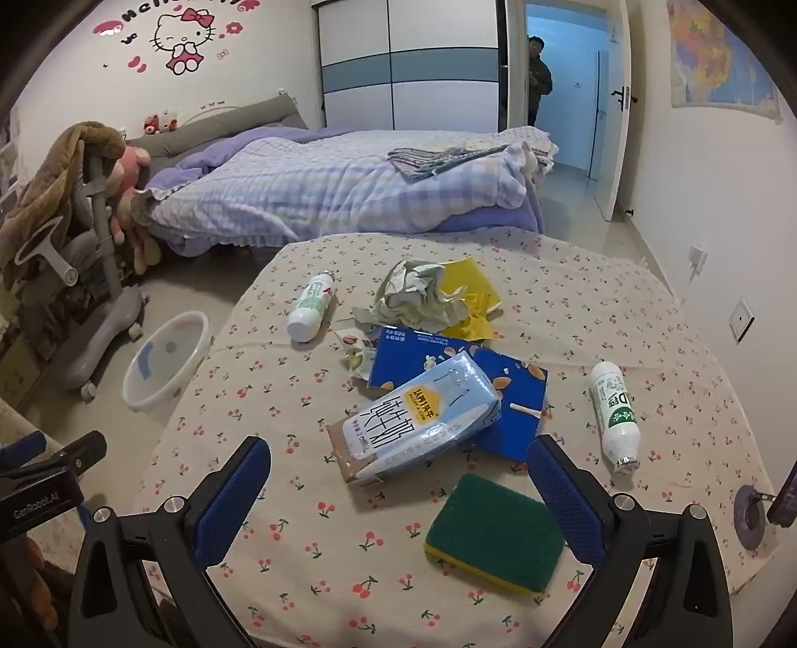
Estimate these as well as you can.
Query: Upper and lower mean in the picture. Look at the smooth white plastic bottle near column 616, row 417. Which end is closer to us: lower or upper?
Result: lower
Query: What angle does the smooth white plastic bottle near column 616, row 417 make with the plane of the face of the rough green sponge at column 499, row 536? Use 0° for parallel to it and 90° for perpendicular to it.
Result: 1°
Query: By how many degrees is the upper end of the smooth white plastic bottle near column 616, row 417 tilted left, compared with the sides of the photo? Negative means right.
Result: 12
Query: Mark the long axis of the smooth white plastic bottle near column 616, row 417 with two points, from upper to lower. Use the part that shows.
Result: column 601, row 362 and column 626, row 474
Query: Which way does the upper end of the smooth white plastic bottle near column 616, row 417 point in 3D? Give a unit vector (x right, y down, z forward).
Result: (0.21, -0.64, 0.74)
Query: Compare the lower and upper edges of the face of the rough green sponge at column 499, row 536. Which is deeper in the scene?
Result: upper
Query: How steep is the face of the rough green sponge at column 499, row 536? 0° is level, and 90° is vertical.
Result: 2°
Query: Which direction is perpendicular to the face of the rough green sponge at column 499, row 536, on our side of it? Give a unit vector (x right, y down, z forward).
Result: (-0.07, -0.77, -0.63)
